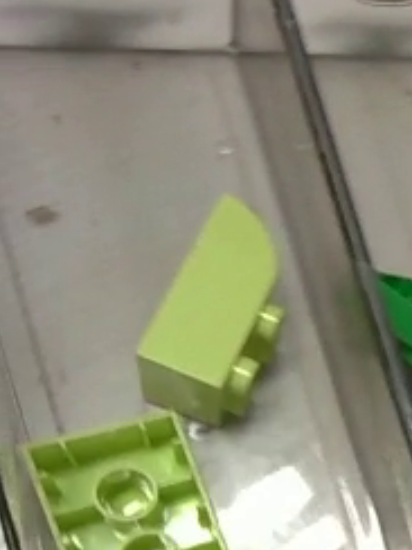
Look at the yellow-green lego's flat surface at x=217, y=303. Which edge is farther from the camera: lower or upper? the upper edge
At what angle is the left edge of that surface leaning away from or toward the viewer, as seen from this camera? toward the viewer by 1°
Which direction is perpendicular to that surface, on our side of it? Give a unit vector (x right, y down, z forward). x=0.00, y=-0.43, z=-0.90
